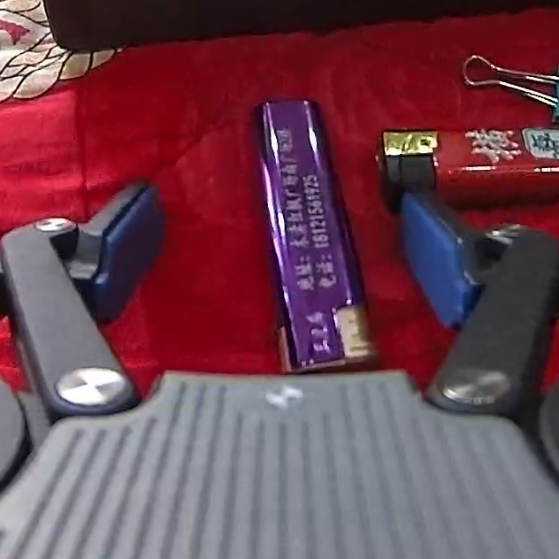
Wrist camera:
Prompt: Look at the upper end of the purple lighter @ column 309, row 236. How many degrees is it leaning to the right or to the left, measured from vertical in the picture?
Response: left by 10°

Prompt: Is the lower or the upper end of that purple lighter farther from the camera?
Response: upper

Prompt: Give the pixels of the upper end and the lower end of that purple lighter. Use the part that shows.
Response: column 285, row 99 and column 334, row 372

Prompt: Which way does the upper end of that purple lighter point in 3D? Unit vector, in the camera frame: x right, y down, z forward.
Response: (-0.12, -0.87, 0.48)

